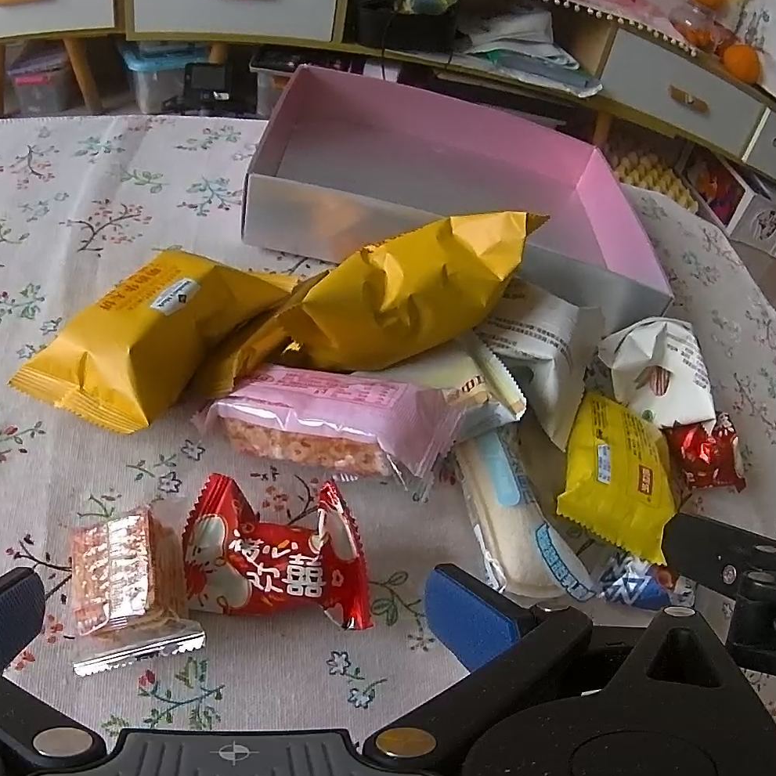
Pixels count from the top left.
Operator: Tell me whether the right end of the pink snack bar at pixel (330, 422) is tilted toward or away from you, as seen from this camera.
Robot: Toward me.
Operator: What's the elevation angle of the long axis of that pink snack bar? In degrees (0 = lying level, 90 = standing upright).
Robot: 22 degrees.
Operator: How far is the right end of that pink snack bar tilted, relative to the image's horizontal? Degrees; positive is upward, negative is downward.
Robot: -7
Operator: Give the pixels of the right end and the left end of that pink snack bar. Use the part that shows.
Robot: (459, 439) and (200, 406)
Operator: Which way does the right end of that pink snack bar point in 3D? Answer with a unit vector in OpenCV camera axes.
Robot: (0.96, 0.10, -0.28)
